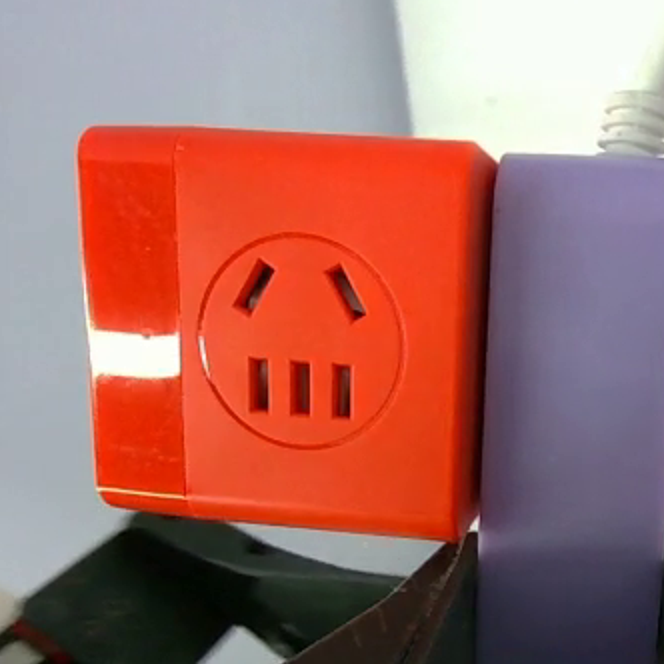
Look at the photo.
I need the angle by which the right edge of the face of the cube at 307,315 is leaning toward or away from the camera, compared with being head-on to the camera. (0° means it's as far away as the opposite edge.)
toward the camera by 21°
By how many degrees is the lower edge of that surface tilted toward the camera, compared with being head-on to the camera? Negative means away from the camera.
-1
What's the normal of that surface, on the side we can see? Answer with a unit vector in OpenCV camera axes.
x=-0.33, y=0.04, z=-0.94
